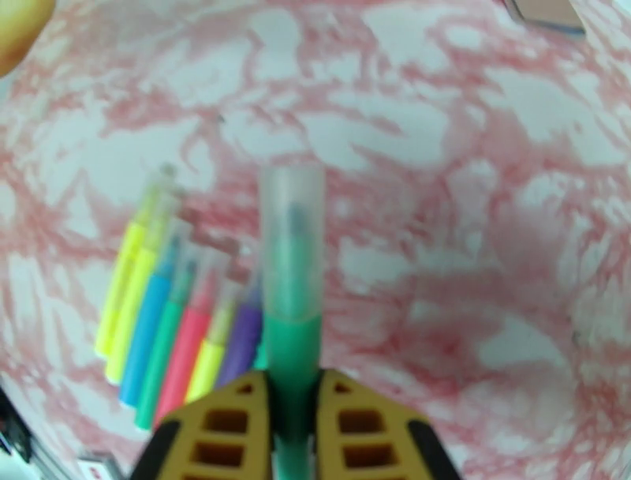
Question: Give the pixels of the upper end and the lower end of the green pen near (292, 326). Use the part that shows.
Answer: (293, 166) and (291, 479)

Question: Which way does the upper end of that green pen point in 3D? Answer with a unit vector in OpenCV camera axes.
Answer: x=0.02, y=-0.98, z=-0.19

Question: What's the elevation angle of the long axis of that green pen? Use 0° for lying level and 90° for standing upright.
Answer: 19°

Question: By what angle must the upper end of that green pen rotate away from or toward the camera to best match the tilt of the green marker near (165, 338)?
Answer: Turn it 18° away from the camera

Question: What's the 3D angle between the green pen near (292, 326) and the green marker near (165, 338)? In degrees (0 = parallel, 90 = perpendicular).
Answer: 25°

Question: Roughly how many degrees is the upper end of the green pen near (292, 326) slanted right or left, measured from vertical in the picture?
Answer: 0°

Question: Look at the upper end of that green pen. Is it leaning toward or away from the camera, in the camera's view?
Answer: Toward

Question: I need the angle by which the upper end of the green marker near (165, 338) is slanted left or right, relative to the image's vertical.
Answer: 16° right

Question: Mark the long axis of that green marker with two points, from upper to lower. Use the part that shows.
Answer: (195, 245) and (142, 429)

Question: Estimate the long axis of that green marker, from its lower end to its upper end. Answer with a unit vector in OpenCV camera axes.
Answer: x=0.32, y=-0.94, z=0.12

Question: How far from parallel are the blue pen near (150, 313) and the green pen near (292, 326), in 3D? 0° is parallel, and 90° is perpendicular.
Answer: 26°

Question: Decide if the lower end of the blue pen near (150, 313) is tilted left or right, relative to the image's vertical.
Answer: Left

